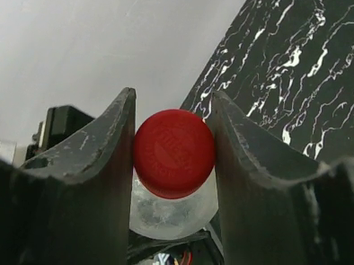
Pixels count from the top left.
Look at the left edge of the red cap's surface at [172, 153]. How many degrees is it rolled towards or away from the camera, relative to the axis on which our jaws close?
Towards by 4°
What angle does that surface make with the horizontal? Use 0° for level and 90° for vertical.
56°
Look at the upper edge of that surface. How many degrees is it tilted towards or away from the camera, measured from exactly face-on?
Away by 15°
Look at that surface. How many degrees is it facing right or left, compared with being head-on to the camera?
Right by 2°
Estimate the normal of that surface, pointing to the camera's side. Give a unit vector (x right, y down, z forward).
[0.05, -0.30, -0.95]
